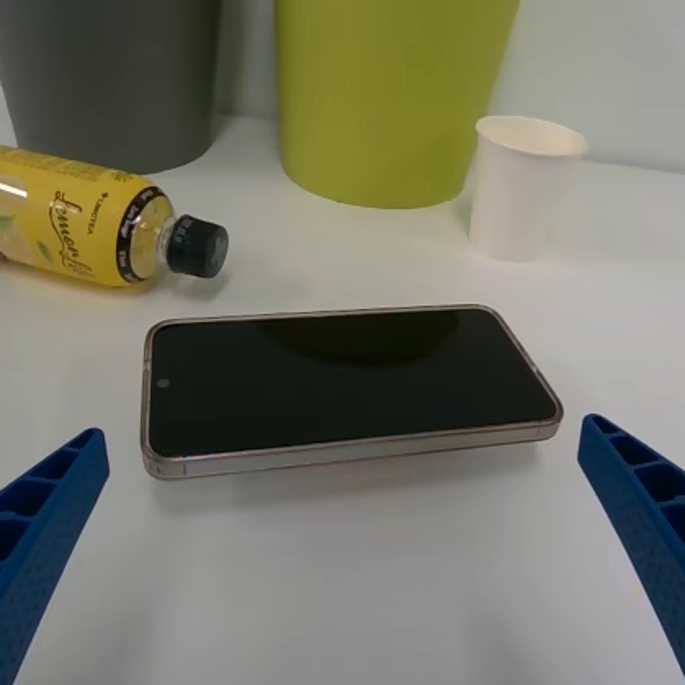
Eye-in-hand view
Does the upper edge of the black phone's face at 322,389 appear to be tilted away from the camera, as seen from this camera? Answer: yes
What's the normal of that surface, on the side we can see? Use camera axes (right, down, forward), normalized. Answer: [0.10, -0.78, -0.61]
